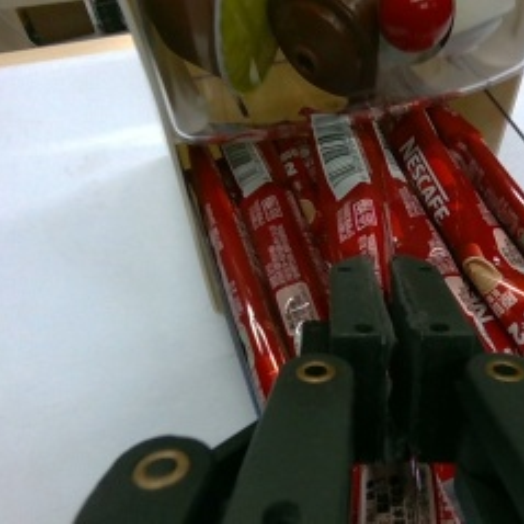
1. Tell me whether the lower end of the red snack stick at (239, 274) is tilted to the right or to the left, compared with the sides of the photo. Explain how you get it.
Ends: lower (279, 399); upper (199, 146)
Result: Right
